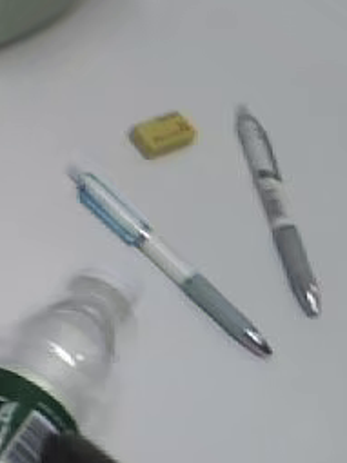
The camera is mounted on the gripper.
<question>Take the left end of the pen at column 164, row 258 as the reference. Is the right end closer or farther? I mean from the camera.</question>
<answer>closer</answer>
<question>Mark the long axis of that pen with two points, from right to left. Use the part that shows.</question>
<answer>column 269, row 353 and column 67, row 171</answer>
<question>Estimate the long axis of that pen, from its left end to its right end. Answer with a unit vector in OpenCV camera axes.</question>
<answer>[0.70, 0.69, -0.18]</answer>
